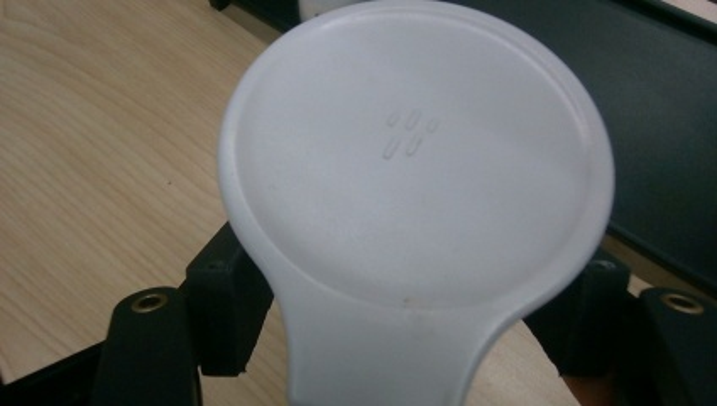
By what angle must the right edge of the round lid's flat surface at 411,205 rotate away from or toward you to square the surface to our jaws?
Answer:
0 deg
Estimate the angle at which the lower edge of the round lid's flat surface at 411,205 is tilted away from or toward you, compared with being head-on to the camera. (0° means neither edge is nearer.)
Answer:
toward by 18 deg
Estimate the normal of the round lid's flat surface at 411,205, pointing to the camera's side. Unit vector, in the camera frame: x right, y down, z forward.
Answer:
[0.00, -0.31, -0.95]
